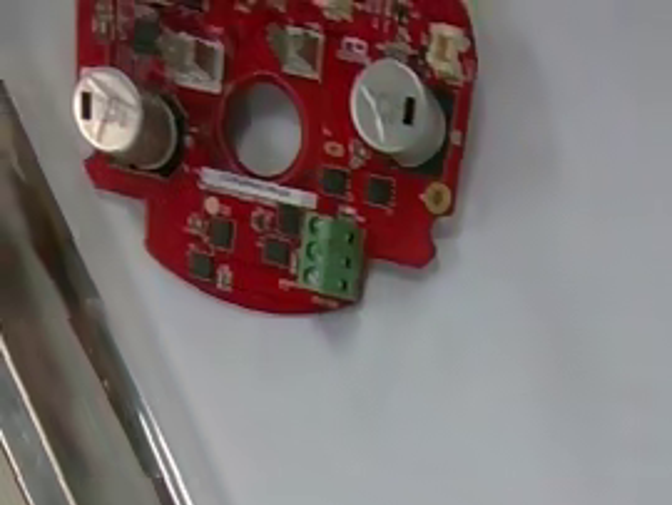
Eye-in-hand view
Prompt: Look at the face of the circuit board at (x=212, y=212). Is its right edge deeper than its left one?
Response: No

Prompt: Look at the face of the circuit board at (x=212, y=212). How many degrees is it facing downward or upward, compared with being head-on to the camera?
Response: Up by 7 deg

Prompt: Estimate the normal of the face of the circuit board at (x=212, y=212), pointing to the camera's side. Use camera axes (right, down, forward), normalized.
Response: x=-0.37, y=-0.09, z=-0.93

